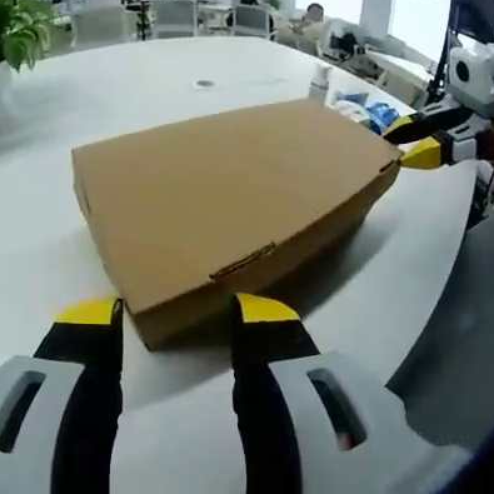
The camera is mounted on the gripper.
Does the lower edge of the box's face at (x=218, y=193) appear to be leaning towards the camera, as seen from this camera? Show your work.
Normal (right, down, forward): [0.17, -0.60, -0.78]
Result: Yes.
